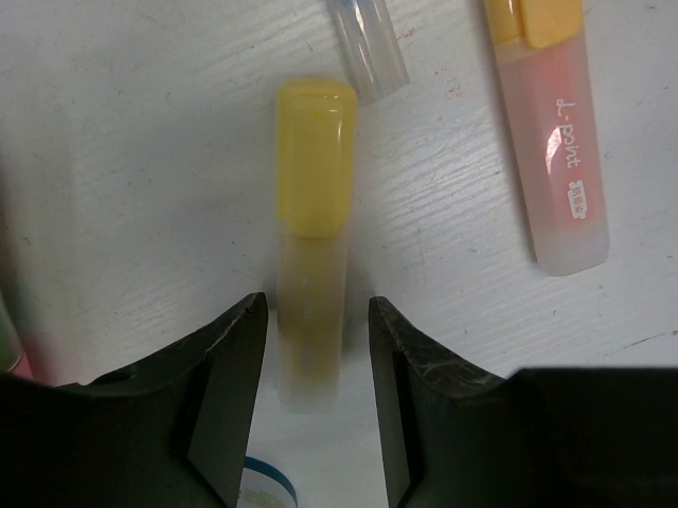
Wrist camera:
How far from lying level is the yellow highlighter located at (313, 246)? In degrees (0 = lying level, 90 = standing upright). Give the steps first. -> Ends: lower (308, 411); upper (318, 79)
Axis, upper to lower (right, down, forward): [-0.05, 0.92, 0.39]
Up: [0.05, 0.37, -0.93]
Result: 2 degrees
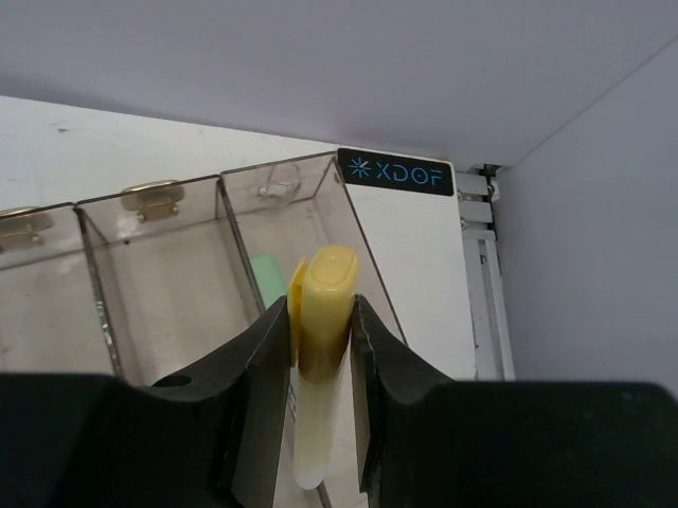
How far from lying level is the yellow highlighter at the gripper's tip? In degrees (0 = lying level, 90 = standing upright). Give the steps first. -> Ends: lower (312, 488); upper (325, 244)
Axis, upper to lower (right, down, forward): [-0.07, 0.83, 0.56]
Up: [0.27, -0.33, -0.90]
Result: 53 degrees
